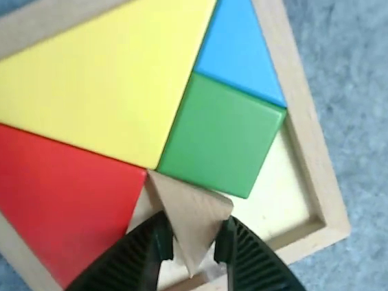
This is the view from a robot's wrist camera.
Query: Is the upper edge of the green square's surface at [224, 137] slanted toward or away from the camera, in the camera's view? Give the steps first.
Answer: Normal (right, down, forward): [0.11, 0.24, -0.96]
Result: toward the camera
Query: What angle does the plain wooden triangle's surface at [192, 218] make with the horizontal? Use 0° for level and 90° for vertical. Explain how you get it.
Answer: Normal (right, down, forward): [0.12, 0.28, -0.95]
Up: [0.17, 0.25, -0.95]
Result: 3 deg
